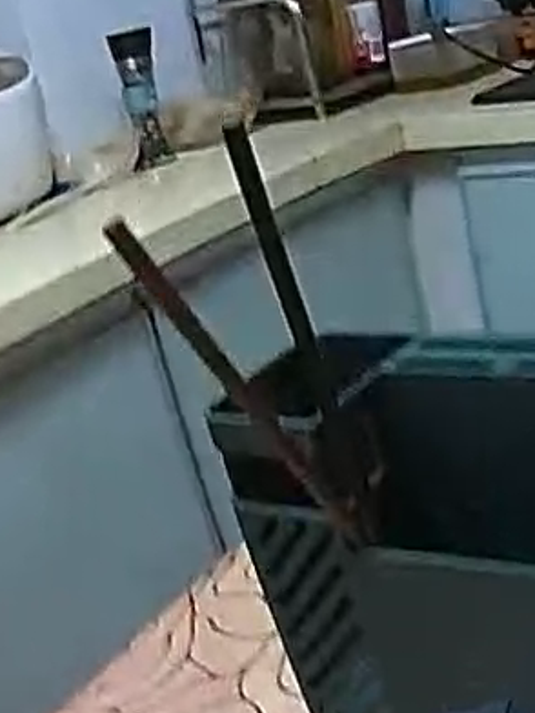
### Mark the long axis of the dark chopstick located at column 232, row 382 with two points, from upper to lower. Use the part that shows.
column 109, row 219 and column 361, row 540

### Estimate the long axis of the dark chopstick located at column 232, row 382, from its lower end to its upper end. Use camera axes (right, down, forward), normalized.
(-0.54, -0.71, -0.45)

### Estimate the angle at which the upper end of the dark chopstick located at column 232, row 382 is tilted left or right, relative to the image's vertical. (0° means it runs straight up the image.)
38 degrees left.

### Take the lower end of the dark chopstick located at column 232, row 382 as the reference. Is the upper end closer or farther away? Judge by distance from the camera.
Closer.

